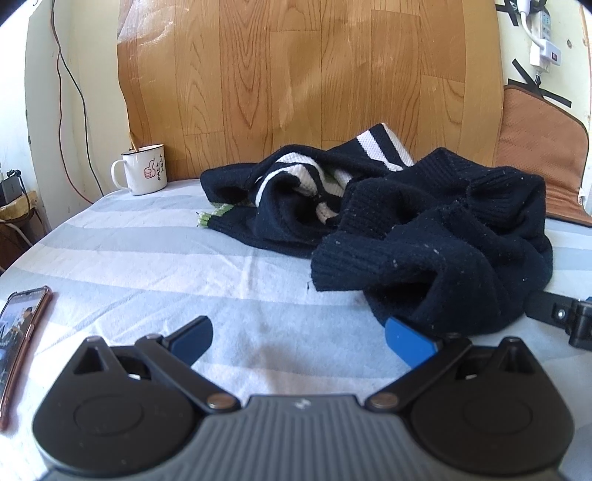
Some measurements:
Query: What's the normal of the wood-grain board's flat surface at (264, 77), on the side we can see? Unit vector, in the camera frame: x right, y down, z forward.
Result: x=-0.05, y=0.51, z=-0.86
